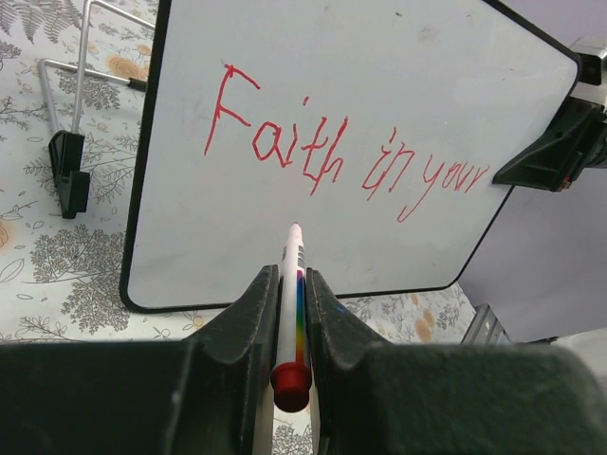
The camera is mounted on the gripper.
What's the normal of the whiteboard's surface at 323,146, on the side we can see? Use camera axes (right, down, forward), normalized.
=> x=0.46, y=0.54, z=-0.70
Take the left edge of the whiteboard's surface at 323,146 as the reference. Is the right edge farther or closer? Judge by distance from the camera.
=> farther
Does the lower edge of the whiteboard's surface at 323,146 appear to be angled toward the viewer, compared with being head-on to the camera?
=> no
